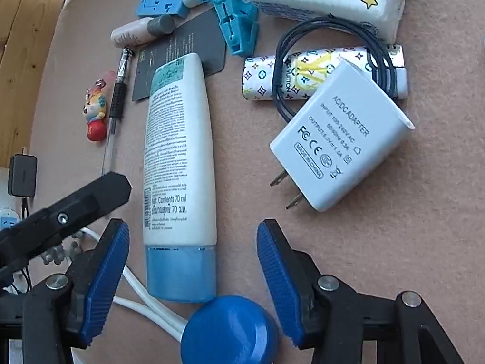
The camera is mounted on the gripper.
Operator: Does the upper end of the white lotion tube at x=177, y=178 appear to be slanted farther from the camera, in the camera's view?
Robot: Yep
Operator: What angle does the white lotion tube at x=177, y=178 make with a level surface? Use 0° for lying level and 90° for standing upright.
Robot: 3 deg
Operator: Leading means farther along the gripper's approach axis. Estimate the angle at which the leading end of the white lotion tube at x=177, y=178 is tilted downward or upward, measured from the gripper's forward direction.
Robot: 57 deg up
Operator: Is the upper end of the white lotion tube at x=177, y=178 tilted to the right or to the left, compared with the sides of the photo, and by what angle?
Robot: 2 deg left
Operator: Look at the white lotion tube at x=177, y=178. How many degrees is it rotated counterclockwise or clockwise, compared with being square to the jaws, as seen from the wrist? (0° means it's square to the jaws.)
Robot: 3 deg CCW
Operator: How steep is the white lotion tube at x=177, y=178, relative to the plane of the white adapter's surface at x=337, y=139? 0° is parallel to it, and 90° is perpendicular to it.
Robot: 14 deg
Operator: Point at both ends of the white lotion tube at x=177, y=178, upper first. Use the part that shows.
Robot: x=174, y=53 and x=181, y=302
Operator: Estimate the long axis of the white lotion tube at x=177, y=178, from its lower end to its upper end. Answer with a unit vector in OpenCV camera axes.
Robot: [-0.08, -0.98, 0.19]
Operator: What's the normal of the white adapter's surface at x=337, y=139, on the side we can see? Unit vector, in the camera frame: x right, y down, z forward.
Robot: [-0.62, 0.15, -0.77]
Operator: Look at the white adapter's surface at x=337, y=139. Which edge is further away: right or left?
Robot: Left
